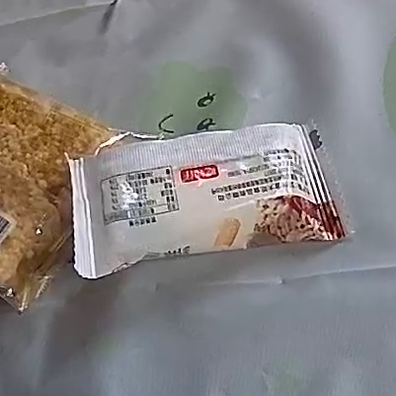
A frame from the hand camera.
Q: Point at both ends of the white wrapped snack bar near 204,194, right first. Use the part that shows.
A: 342,179 and 66,213
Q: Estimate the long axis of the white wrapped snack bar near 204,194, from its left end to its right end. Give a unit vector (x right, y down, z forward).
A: [0.99, -0.11, 0.05]
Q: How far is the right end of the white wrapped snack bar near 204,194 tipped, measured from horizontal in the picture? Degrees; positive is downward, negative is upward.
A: -7
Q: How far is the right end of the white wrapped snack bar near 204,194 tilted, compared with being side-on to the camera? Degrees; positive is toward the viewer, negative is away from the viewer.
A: -3
